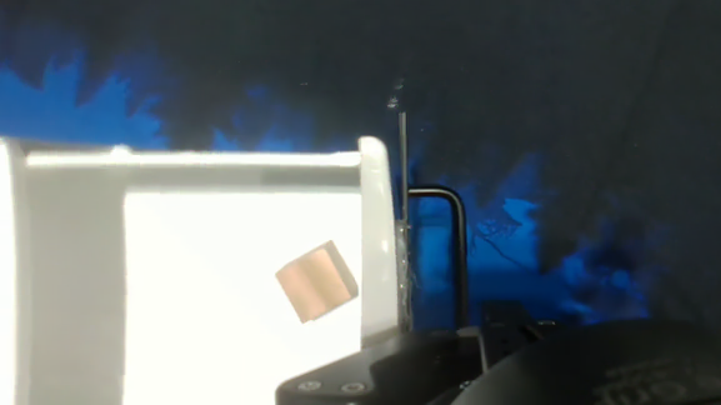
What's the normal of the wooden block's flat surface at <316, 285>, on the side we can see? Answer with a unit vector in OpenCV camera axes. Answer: (-0.07, 0.07, -1.00)
